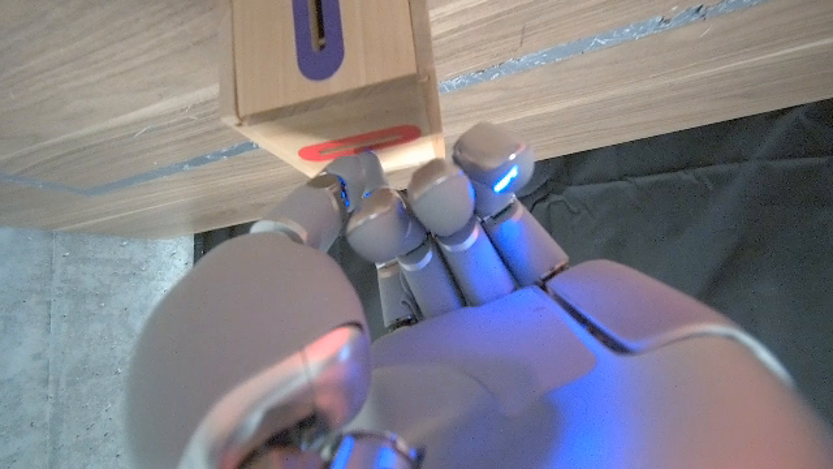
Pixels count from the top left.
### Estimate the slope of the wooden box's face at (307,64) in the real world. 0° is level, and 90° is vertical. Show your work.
Normal (right, down, forward): (-0.15, -0.02, -0.99)
Up: (0.13, 0.98, -0.15)
Result: 84 degrees

